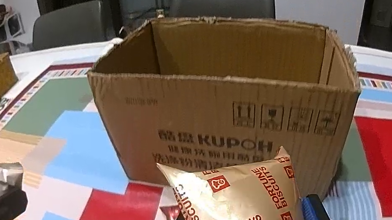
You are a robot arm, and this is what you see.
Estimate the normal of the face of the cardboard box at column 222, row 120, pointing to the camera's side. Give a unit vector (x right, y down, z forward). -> x=-0.29, y=0.61, z=-0.74
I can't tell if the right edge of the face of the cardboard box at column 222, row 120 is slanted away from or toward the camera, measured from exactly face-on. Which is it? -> Toward the camera
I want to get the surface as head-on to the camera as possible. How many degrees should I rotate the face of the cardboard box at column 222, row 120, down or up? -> Turn it 41 degrees up
